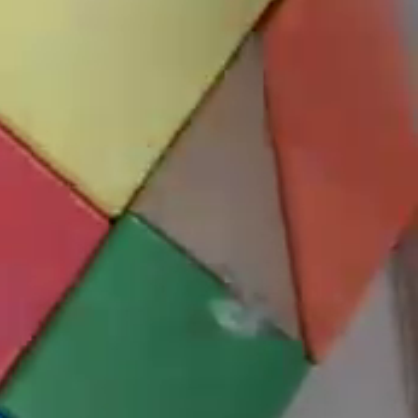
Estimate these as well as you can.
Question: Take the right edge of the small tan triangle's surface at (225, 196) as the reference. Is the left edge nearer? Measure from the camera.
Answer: yes

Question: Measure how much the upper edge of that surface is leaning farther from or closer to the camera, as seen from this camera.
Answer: 2° closer

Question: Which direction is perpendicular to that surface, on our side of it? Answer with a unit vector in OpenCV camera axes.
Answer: (0.54, 0.04, -0.84)

